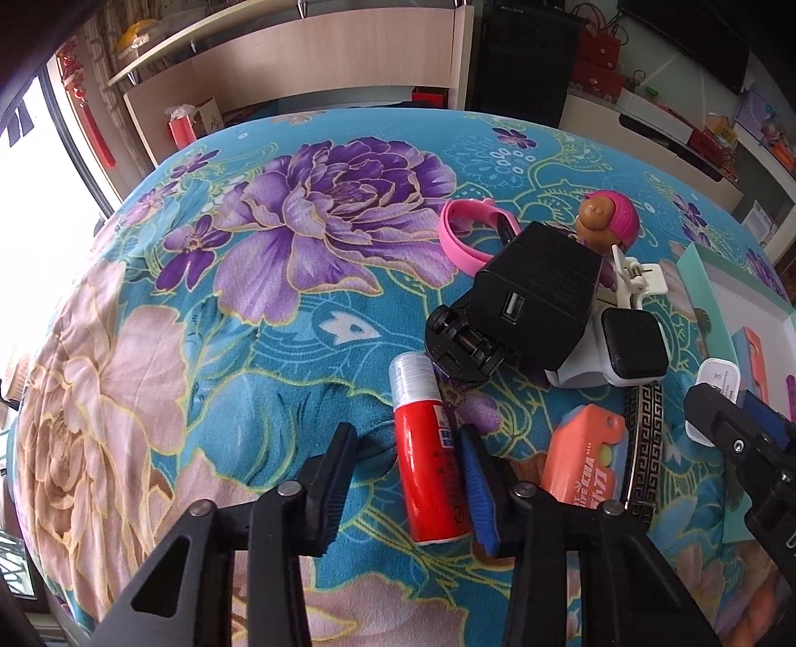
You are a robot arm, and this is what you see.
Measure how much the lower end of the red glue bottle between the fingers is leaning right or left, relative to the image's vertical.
11° right
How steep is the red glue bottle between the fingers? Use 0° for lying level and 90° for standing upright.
6°
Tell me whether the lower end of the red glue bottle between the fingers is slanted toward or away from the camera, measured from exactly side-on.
toward the camera
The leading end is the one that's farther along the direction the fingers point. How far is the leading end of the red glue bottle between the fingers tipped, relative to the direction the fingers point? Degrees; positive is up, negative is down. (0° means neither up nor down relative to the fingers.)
43
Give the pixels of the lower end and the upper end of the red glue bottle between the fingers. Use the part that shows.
(444, 543) and (405, 352)
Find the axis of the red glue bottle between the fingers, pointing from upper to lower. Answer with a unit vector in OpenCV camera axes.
x=0.16, y=0.79, z=-0.60
